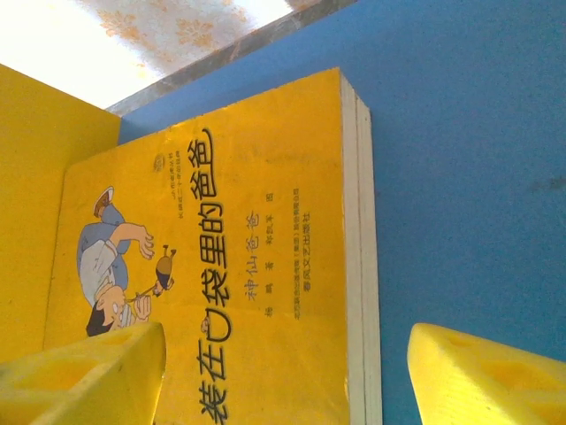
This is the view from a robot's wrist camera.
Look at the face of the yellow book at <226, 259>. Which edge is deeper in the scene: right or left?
Left
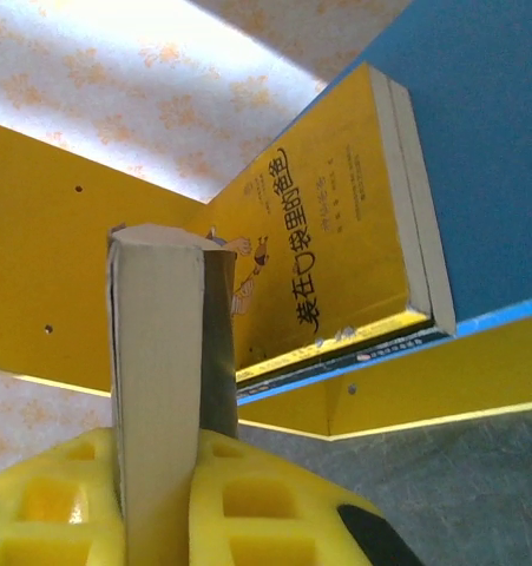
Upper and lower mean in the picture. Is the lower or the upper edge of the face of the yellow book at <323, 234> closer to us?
Lower
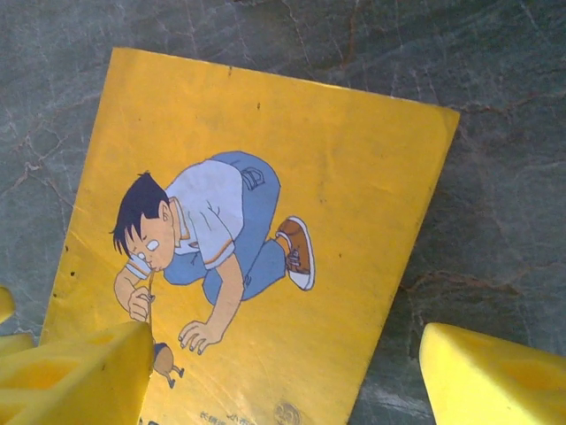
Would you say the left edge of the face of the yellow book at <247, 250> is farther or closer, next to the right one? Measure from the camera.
Farther
